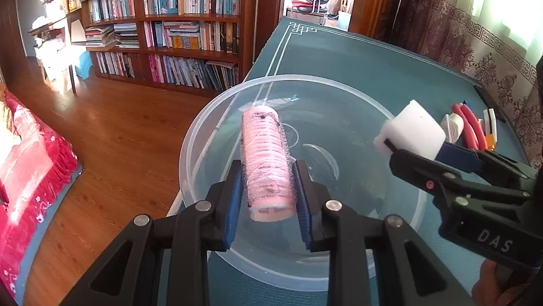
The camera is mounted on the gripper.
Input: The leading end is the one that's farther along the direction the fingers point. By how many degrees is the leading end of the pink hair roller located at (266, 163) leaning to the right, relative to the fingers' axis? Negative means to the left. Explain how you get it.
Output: Ends: upper (258, 104); lower (275, 222)
Axis, lower to upper (right, down, forward): (-0.13, -0.81, 0.58)
Fingers: (-0.03, -0.44, 0.90)
Result: -8
